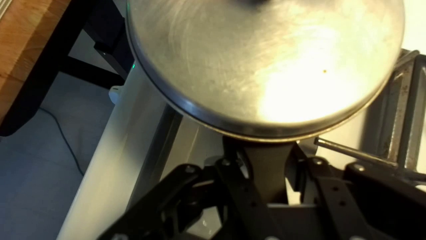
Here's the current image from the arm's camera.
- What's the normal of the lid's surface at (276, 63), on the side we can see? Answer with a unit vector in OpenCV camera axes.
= (0.03, -0.12, -0.99)
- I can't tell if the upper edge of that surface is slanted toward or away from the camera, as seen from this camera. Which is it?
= away
